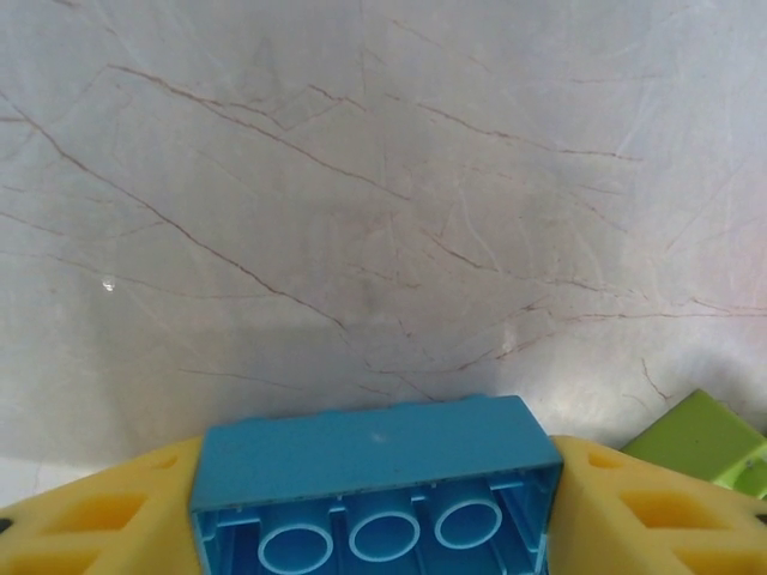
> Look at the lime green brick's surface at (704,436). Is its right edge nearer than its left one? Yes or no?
yes
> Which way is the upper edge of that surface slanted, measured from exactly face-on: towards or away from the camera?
away
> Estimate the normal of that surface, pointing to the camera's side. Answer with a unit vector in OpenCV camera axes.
[-0.67, -0.59, -0.45]
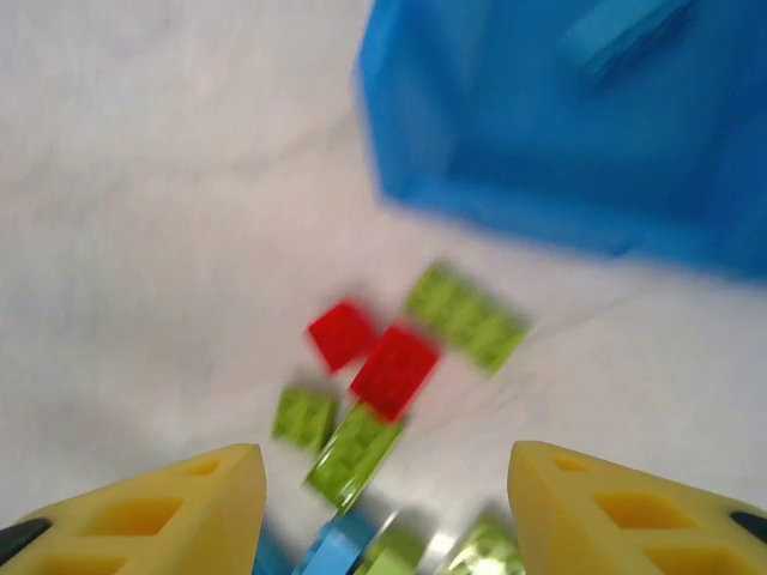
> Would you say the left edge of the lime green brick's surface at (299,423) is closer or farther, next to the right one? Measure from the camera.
farther
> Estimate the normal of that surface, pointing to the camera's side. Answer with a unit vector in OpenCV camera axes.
[-0.28, -0.06, -0.96]
